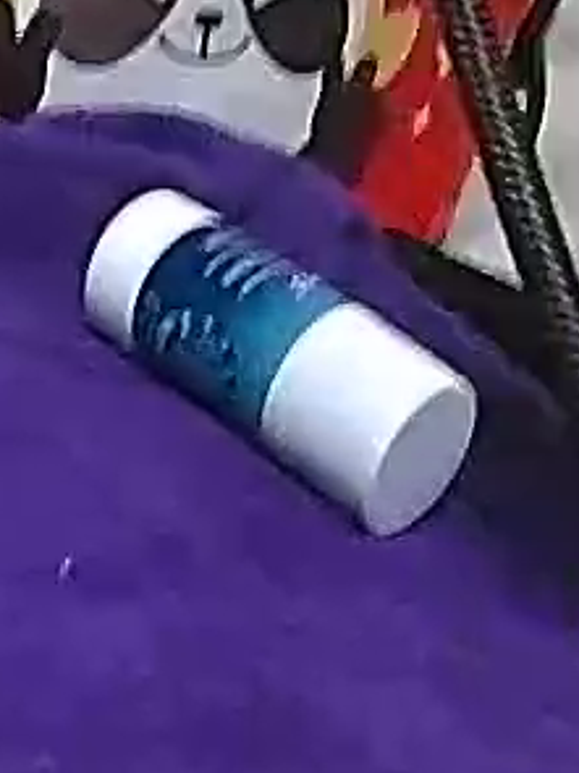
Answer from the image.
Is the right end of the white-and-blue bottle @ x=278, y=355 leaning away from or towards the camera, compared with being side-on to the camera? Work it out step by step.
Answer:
Ends: right x=453, y=483; left x=95, y=238
Axis, left to right (right, down, forward): x=0.76, y=0.50, z=-0.42
Result: Towards the camera
